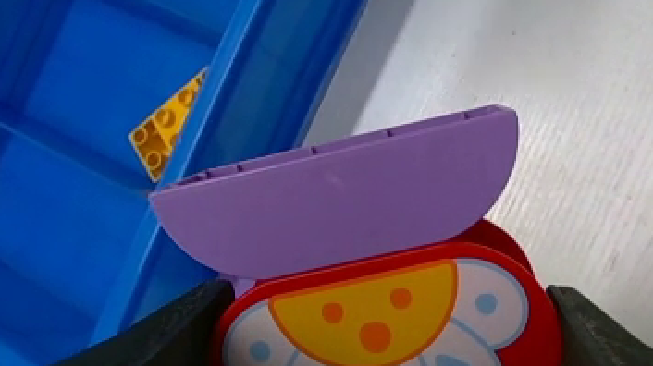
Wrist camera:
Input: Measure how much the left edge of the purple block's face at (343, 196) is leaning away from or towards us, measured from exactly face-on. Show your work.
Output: Normal (right, down, forward): [-0.12, 0.18, -0.98]
Result: Away from us by 6°
